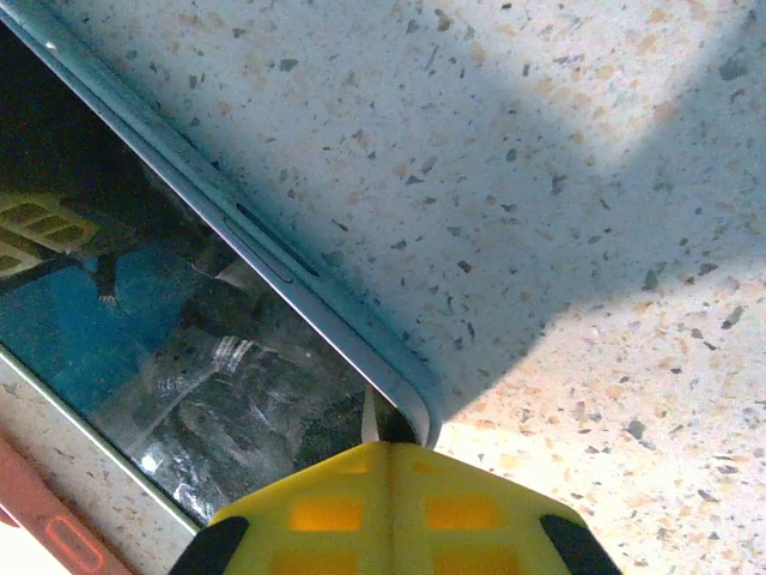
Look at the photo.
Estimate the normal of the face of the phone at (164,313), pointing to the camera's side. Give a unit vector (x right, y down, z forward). (-0.22, 0.27, -0.94)
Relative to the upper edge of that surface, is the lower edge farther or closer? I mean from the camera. Farther
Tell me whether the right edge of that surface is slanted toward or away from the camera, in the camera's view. Toward the camera
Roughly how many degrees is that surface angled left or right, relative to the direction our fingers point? Left by 12°
